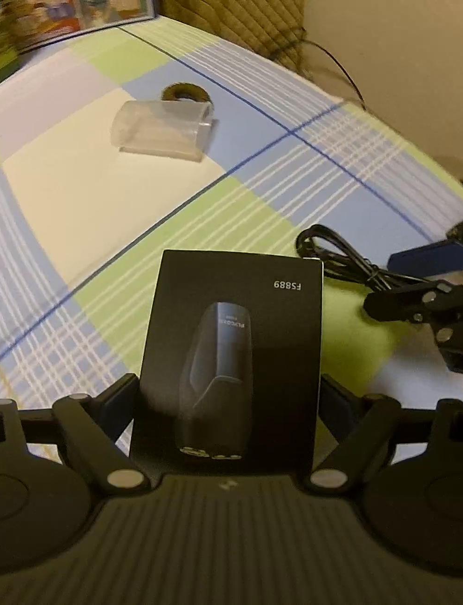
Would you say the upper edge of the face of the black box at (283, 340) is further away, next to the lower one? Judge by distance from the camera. Yes.
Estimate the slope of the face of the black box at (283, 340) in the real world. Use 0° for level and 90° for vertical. 3°.
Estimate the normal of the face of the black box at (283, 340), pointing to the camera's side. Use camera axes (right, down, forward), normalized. x=-0.02, y=-0.38, z=-0.93
